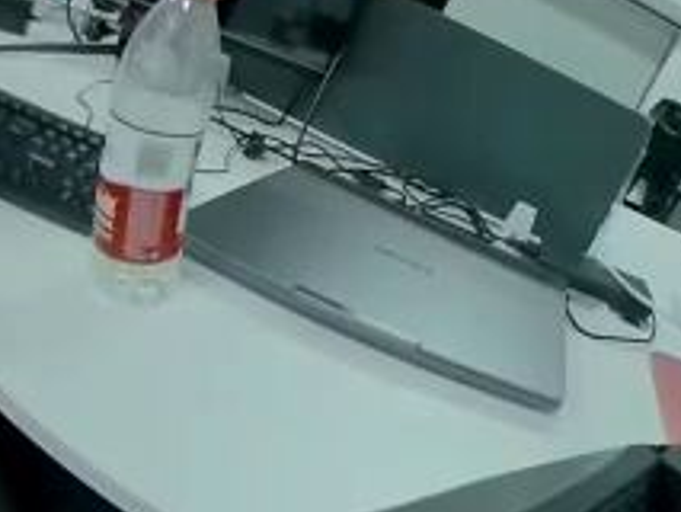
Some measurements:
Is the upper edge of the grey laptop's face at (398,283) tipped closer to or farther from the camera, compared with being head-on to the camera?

farther from the camera

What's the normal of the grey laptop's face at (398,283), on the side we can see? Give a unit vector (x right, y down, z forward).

(0.26, -0.82, -0.51)

